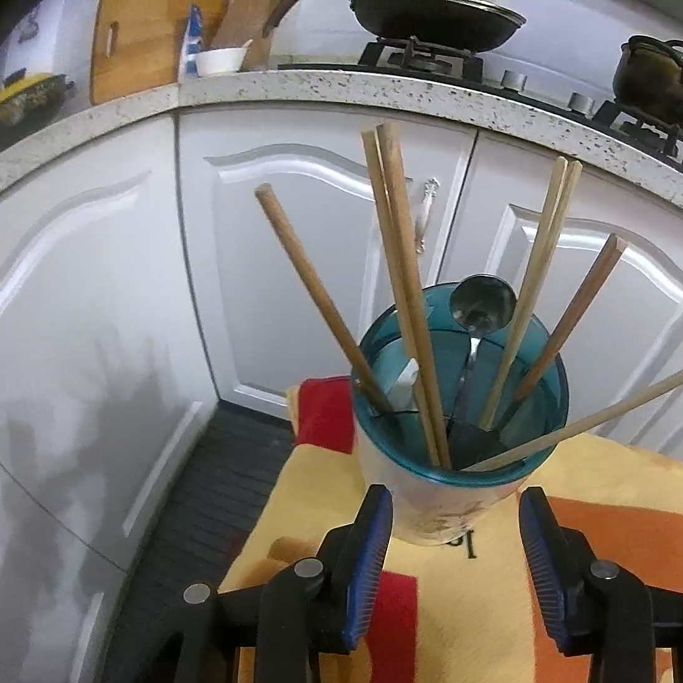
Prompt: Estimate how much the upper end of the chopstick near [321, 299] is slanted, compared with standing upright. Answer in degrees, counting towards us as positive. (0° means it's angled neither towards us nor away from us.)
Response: 13

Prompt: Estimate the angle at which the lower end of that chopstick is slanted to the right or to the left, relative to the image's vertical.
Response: 29 degrees right

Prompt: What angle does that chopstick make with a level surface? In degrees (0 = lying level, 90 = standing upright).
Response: 65 degrees

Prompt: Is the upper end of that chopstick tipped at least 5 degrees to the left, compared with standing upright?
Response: yes

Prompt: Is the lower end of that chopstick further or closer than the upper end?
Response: further

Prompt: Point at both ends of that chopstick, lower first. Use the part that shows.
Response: [387, 412] and [261, 184]

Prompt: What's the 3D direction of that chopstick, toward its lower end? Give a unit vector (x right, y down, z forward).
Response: [0.35, 0.58, 0.74]

